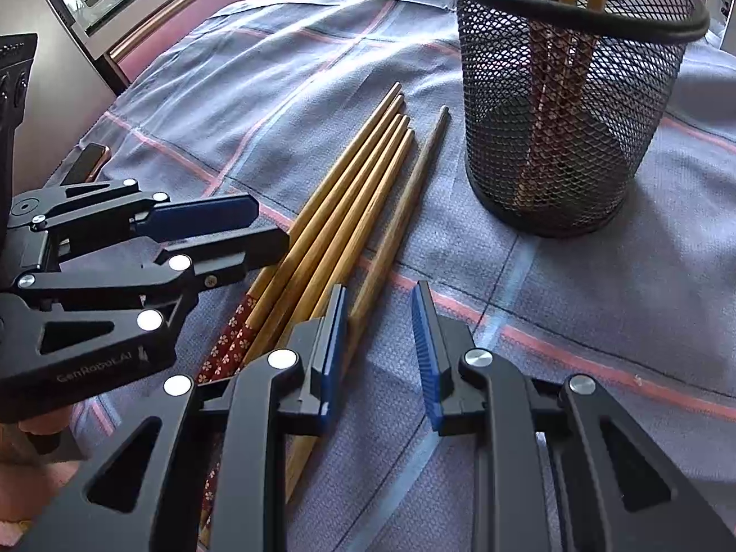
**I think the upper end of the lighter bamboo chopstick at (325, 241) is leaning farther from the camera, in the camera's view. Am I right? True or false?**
true

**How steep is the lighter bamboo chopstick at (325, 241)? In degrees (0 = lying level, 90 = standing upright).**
2°

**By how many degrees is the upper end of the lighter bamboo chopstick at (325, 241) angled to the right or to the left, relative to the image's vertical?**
34° right

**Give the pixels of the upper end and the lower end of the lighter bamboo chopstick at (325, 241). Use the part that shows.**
(411, 118) and (243, 366)

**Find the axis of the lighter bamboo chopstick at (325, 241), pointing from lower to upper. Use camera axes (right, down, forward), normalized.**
[0.50, -0.83, 0.23]

